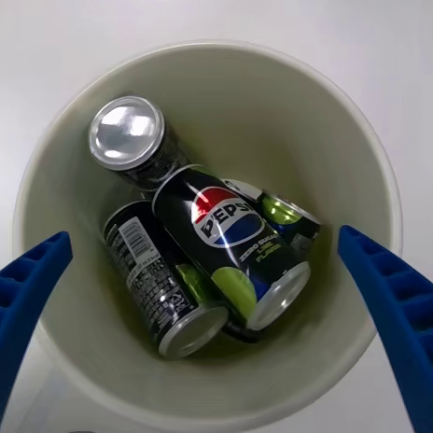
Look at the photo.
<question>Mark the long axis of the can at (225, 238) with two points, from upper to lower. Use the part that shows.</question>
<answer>(171, 176) and (286, 308)</answer>
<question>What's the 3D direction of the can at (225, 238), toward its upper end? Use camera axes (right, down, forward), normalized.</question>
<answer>(-0.61, -0.67, 0.42)</answer>
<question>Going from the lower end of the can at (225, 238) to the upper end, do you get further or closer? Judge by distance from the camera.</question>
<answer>further</answer>
